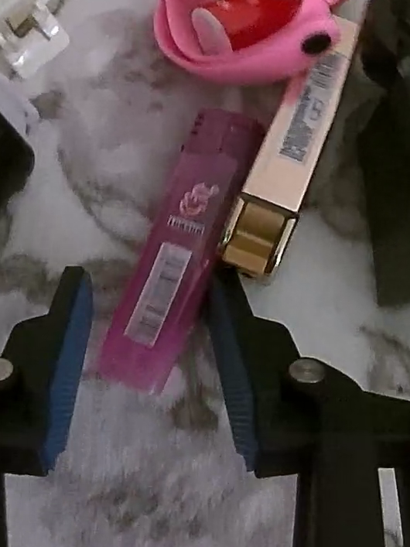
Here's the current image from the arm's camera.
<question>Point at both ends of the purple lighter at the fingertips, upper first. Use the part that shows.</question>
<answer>column 233, row 111 and column 125, row 385</answer>
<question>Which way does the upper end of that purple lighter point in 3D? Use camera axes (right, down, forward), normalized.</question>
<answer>[0.35, -0.93, 0.11]</answer>
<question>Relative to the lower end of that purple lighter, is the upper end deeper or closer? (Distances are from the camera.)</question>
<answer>Deeper.</answer>
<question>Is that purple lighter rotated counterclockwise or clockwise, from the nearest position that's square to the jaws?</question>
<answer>Clockwise.</answer>
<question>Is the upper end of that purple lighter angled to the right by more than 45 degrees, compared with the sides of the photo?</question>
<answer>No.</answer>
